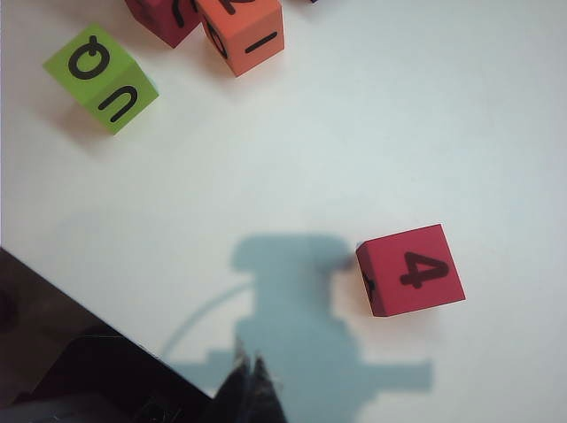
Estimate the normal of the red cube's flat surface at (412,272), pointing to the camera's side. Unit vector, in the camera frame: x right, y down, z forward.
[-0.04, -0.25, -0.97]
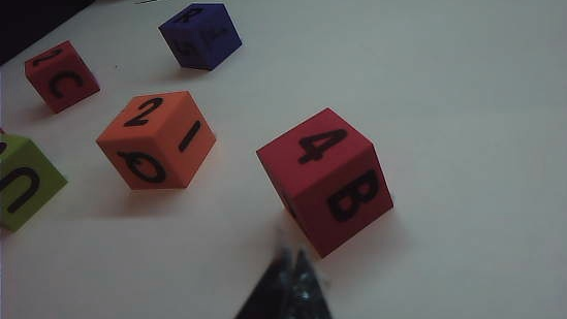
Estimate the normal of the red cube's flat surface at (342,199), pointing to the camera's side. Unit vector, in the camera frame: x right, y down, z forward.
[0.40, 0.48, -0.79]
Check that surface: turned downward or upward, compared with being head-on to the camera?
down
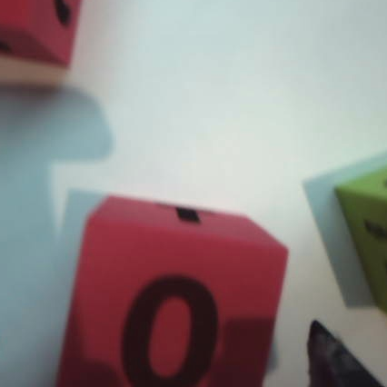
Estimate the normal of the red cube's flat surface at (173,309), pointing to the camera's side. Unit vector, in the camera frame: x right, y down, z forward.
[0.10, 0.10, -0.99]
